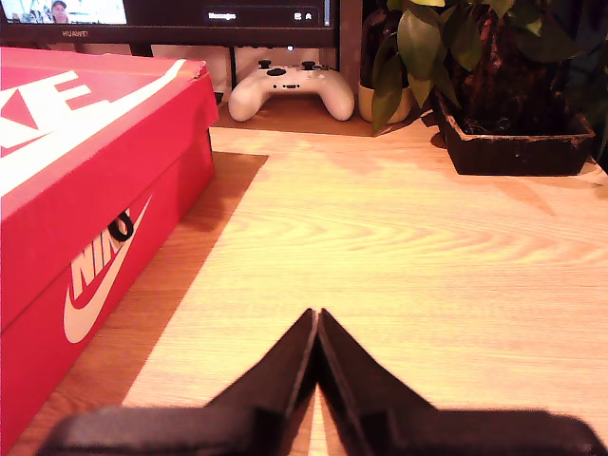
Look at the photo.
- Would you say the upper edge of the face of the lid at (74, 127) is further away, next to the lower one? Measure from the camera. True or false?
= true
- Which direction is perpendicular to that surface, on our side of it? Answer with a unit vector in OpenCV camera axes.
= (-0.01, -0.80, -0.60)
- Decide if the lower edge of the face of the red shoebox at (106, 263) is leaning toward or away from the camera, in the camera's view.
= away from the camera
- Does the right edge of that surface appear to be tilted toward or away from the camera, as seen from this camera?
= away from the camera
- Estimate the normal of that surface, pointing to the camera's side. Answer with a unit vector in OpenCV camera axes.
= (0.97, 0.20, -0.11)
